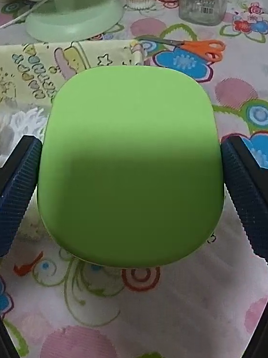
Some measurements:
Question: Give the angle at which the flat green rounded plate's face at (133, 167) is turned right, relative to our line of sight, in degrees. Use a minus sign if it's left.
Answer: 1

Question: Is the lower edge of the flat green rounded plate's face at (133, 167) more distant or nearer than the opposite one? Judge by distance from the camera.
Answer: Nearer.

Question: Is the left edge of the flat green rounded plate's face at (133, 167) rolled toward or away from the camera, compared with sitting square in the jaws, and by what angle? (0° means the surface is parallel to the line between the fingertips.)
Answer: 0°.

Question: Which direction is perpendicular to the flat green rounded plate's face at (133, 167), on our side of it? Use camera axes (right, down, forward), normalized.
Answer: x=0.01, y=-0.31, z=-0.95

